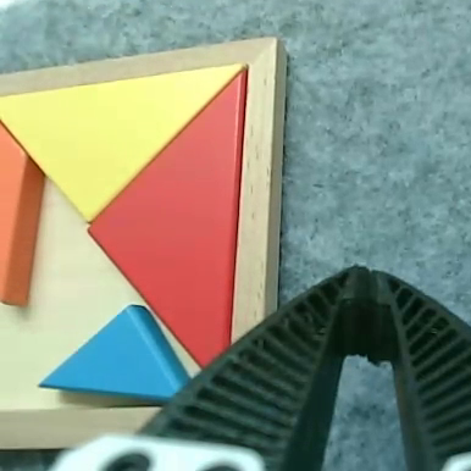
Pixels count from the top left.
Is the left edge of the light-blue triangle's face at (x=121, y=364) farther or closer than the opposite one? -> Farther
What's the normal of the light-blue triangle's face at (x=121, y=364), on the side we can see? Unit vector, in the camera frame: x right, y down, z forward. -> [-0.45, -0.20, -0.87]
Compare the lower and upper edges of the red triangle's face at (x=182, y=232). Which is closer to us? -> Lower
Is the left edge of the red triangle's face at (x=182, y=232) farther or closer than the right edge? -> Farther
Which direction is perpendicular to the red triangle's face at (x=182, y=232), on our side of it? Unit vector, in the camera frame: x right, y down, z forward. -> [-0.44, -0.21, -0.87]
